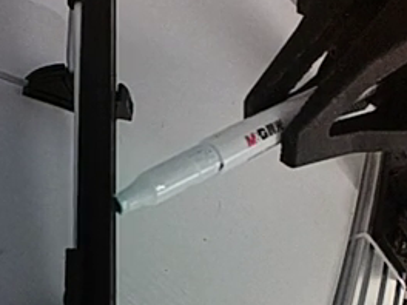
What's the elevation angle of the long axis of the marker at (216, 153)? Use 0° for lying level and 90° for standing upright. 17 degrees
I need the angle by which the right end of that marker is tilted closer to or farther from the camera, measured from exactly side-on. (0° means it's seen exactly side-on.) farther from the camera by 38 degrees
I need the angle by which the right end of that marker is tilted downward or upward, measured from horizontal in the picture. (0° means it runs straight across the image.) upward by 29 degrees
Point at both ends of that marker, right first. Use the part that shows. (317, 100) and (117, 208)
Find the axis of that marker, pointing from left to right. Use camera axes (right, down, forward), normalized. (0.73, -0.39, 0.56)
